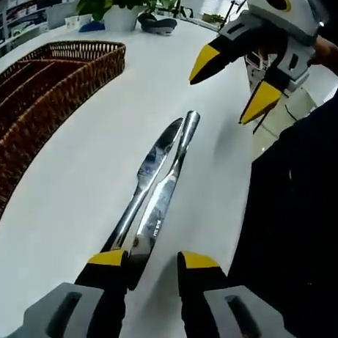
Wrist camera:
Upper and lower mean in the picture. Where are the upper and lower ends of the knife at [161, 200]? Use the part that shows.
[195, 111] and [124, 287]

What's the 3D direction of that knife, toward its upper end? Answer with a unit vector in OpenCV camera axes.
x=0.32, y=-0.79, z=0.52

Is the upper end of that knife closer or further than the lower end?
further

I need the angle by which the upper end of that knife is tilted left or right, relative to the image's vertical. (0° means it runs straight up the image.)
right by 22°

